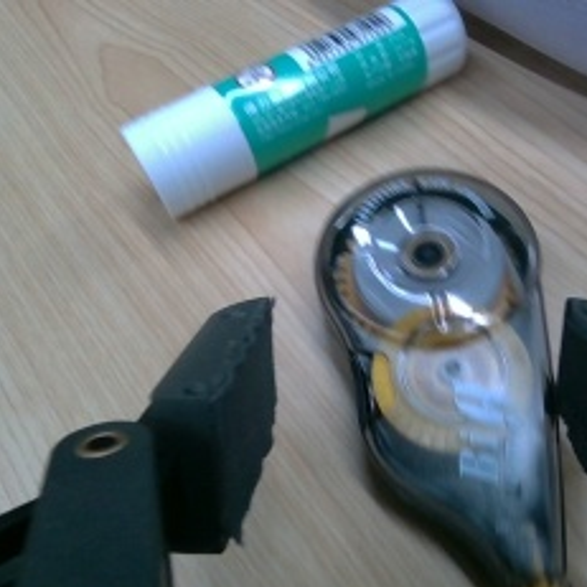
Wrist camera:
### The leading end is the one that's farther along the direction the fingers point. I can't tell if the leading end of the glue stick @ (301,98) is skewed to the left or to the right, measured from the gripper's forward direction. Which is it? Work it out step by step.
Ends: right (461,24); left (144,172)
Axis, left to right (right, down, forward): (0.86, -0.49, 0.13)
Fingers: (0.13, -0.29, 0.95)
Result: to the right

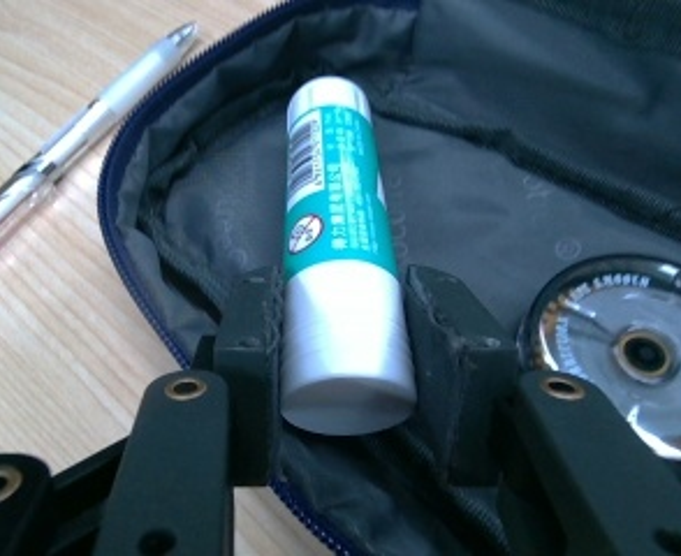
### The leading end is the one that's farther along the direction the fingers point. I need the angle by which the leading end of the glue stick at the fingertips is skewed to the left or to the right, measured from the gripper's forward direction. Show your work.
Ends: upper (322,77); lower (353,434)
Axis, lower to upper (right, down, forward): (-0.07, -0.81, 0.58)
Fingers: (-0.08, -0.31, 0.95)
Result: to the left by 2 deg

